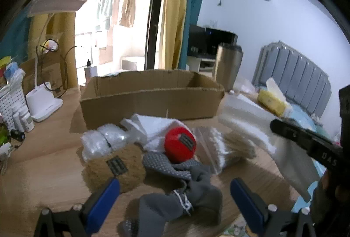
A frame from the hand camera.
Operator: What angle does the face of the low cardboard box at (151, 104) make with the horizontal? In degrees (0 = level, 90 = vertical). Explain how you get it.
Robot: Normal (right, down, forward): (0.30, 0.67, -0.68)
Up: (0.10, -0.82, -0.56)
Result: 82°
